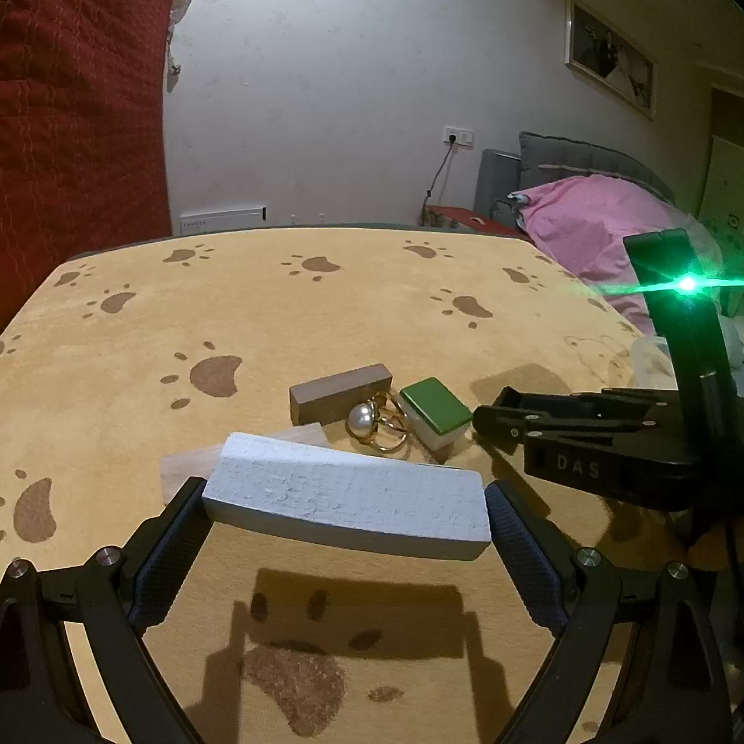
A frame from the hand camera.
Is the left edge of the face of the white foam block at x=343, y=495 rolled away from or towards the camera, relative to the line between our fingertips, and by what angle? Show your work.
Normal (right, down, forward): [0.13, -0.76, -0.64]
Line between the fingertips: [1.00, 0.01, 0.08]
Result: 4° towards

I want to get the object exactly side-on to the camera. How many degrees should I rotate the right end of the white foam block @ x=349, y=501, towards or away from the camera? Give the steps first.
Ends: right x=493, y=517; left x=208, y=473
Axis, left to right (right, down, forward): [0.99, 0.15, 0.02]
Result: turn it 1° towards the camera

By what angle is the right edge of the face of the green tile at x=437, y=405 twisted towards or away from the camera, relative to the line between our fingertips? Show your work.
Normal (right, down, forward): [0.15, -0.74, -0.66]
Line between the fingertips: [1.00, 0.01, 0.08]
Result: 5° away

